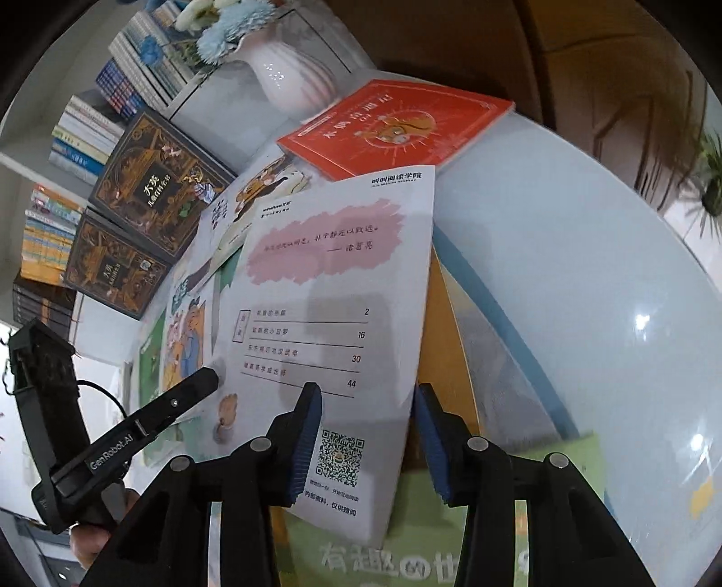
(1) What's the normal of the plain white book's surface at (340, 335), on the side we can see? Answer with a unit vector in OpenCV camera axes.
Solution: (-0.46, -0.39, -0.80)
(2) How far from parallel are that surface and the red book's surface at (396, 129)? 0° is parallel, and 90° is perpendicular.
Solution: 1°
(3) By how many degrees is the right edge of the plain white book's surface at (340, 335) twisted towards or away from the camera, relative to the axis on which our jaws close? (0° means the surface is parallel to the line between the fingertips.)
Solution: 27° towards
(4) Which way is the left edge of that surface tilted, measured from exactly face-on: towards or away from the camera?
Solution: away
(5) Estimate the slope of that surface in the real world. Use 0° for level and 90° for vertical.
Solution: 1°
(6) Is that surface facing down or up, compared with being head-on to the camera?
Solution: up
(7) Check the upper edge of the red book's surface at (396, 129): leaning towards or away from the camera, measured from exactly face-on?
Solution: away
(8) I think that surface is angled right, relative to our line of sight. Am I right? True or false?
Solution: false
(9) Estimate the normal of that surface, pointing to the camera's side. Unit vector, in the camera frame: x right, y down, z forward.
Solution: (-0.44, -0.40, -0.80)
